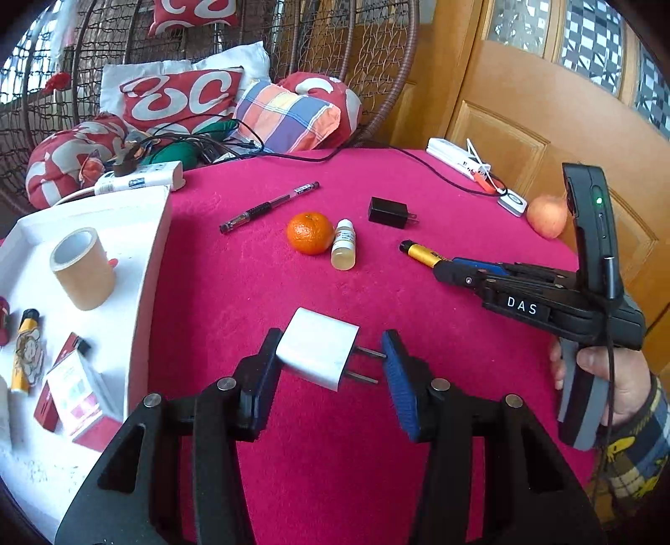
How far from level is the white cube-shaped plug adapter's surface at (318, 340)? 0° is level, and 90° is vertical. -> 9 degrees
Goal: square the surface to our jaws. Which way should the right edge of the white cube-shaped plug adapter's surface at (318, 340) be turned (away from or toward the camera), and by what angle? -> turn it 2 degrees toward the camera
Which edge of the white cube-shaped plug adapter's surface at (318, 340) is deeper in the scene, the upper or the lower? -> the upper edge
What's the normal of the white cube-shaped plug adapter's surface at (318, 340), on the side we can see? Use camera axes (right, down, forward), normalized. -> x=0.06, y=-0.62, z=-0.79
